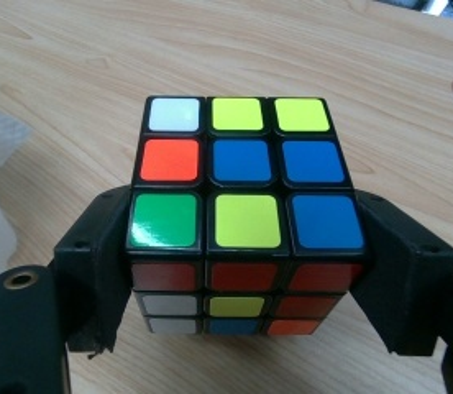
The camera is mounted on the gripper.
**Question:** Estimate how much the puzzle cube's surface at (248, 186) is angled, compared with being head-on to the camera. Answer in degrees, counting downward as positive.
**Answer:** -38

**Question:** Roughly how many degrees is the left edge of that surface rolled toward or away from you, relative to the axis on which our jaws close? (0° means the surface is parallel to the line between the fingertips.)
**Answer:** Away by 1 degree.

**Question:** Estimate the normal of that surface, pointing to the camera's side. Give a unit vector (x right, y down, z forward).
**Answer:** x=0.05, y=-0.60, z=-0.80

